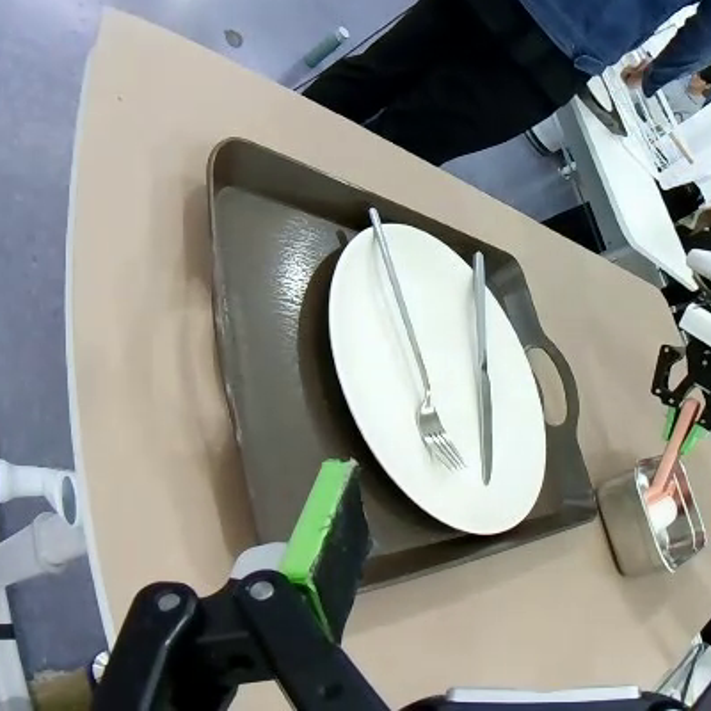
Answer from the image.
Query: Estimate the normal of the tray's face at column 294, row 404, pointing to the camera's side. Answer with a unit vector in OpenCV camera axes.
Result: x=0.64, y=-0.34, z=-0.69
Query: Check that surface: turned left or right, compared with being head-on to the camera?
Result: right
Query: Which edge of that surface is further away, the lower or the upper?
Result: upper
